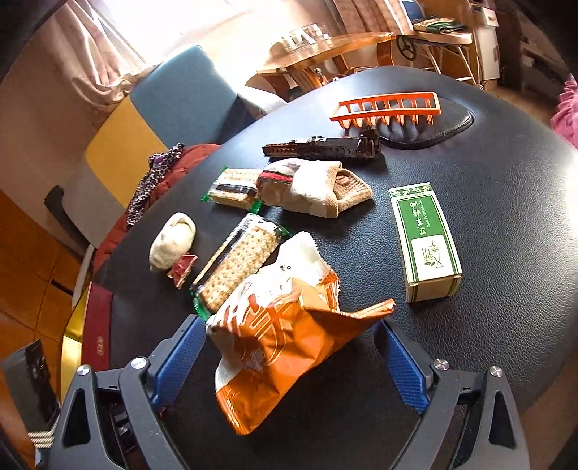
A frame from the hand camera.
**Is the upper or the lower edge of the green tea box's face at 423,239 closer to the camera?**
The lower edge.

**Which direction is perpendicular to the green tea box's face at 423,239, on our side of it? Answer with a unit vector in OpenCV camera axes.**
(-0.46, -0.57, -0.68)

